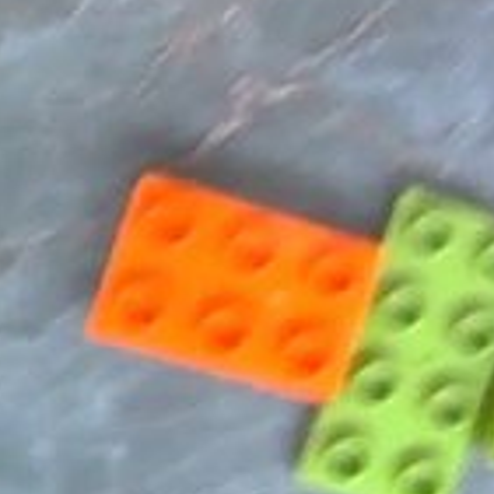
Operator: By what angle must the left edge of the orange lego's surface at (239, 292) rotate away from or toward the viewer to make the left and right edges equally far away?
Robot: turn it away from the viewer by 4°
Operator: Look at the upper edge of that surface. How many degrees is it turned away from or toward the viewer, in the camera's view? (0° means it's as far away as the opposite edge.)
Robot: toward by 4°
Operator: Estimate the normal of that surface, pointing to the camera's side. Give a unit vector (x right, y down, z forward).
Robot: (0.08, 0.03, -1.00)
